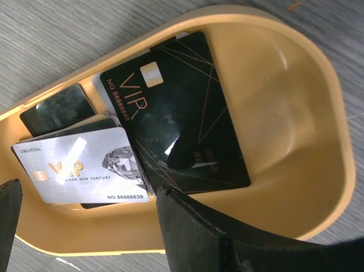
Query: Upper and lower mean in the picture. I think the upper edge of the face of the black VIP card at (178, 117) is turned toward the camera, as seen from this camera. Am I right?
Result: yes
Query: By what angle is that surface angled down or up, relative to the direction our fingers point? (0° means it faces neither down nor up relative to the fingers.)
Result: 16 degrees up
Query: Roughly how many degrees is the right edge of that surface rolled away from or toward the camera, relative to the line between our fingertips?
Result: 21 degrees toward the camera
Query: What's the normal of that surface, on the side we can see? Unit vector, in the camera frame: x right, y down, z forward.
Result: x=-0.09, y=0.47, z=-0.88
